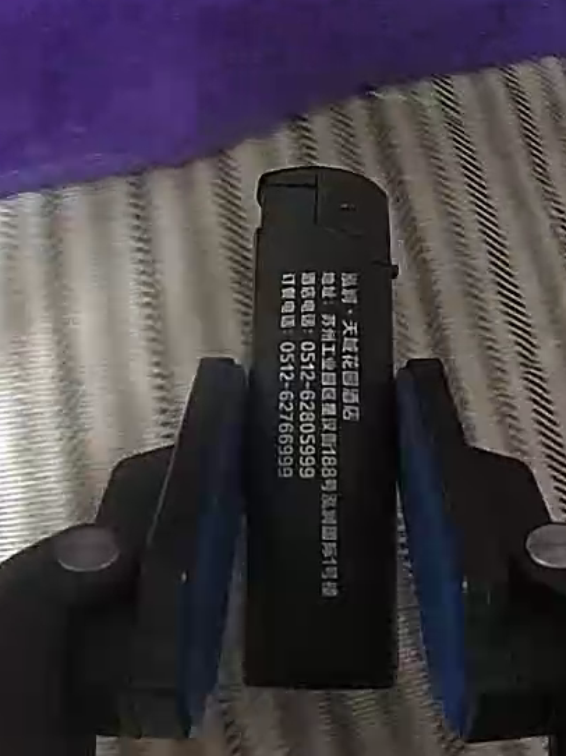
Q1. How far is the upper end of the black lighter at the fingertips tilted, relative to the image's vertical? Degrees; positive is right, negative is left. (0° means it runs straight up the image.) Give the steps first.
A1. Ends: upper (325, 167); lower (315, 690)
Result: 1

